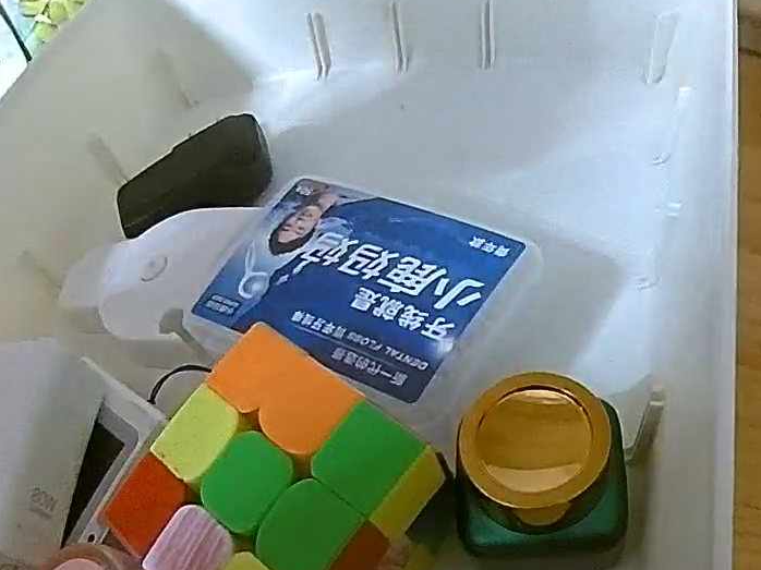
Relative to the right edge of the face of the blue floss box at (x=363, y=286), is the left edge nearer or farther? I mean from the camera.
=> Farther.
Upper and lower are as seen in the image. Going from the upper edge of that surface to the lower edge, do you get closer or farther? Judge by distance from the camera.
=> Closer.
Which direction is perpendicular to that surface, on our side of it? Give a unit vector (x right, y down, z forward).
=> x=-0.23, y=-0.60, z=-0.77
